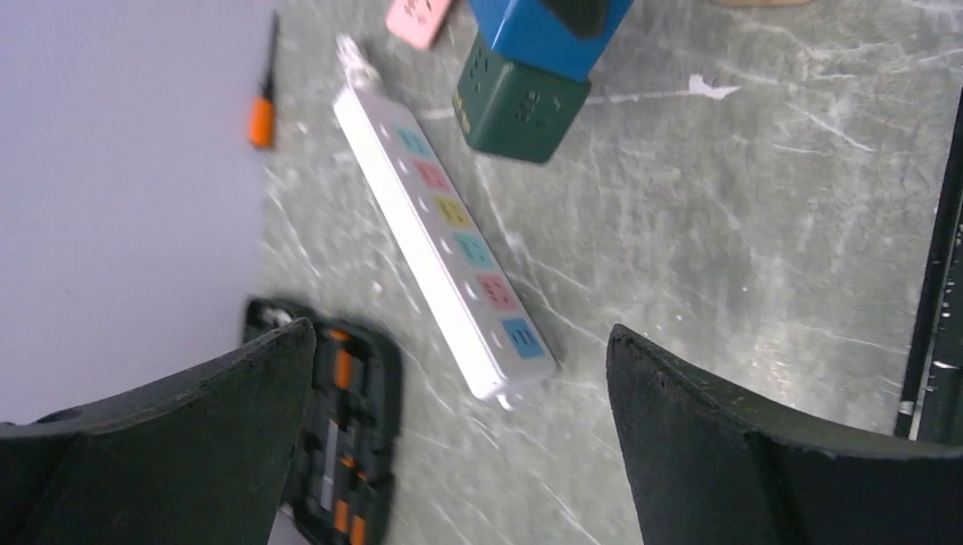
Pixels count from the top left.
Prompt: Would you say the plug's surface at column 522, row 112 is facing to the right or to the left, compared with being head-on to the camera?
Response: to the right

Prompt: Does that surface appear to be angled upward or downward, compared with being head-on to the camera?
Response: downward

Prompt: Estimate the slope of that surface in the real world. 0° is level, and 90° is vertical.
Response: 72°

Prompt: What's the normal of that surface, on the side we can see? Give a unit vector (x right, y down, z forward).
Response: [0.23, 0.76, -0.61]

